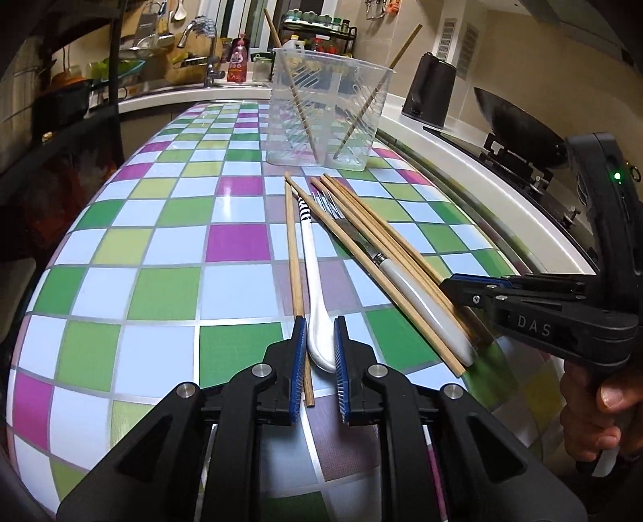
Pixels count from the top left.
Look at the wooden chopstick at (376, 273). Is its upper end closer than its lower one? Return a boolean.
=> false
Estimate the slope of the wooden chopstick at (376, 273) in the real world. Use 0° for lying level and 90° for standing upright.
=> 0 deg
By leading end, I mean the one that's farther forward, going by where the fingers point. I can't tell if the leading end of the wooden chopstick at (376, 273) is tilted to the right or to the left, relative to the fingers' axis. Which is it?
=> left
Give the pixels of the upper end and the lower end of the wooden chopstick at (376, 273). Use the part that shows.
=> (284, 176) and (462, 374)
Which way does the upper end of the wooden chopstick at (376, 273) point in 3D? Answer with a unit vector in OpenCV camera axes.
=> x=-0.51, y=-0.66, z=0.55
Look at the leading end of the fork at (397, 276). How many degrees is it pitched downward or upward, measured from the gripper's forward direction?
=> up by 29 deg
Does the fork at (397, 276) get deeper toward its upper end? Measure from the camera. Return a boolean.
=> true
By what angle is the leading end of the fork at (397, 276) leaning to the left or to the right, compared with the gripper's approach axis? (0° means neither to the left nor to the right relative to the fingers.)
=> left by 32 deg
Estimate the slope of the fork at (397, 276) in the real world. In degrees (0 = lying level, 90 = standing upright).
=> 4 deg
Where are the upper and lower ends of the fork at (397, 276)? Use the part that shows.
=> (313, 194) and (475, 361)
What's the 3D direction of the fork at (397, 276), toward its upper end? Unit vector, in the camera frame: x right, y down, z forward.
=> x=-0.48, y=-0.62, z=0.62
